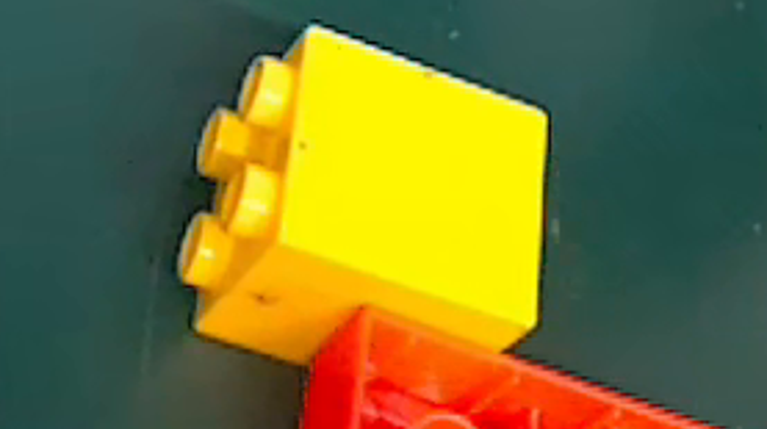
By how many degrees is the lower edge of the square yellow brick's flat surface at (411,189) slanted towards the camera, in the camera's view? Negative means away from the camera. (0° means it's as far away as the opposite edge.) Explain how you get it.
Normal (right, down, forward): [0.45, -0.31, -0.84]
Result: 21
